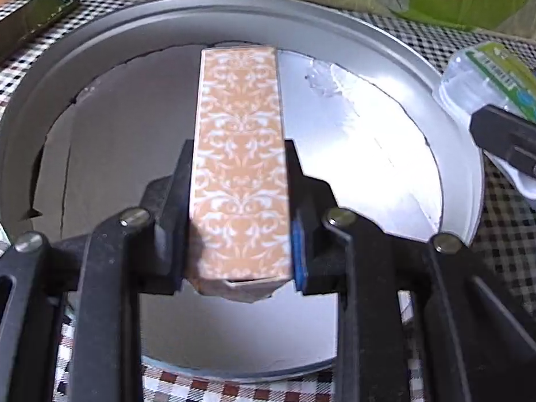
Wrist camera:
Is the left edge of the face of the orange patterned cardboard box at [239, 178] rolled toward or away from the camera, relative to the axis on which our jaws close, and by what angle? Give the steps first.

Normal (right, down, forward): x=0.01, y=-0.34, z=-0.94
Line between the fingertips: x=1.00, y=-0.02, z=0.10
Result: 4 degrees away from the camera

